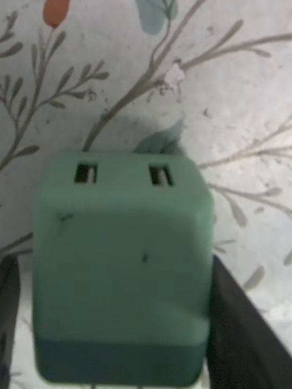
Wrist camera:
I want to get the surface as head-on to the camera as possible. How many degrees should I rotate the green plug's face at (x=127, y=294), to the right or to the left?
0 deg
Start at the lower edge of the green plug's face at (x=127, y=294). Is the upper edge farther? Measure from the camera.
nope
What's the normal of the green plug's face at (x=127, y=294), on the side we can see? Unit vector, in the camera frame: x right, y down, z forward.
[0.06, 0.43, -0.90]
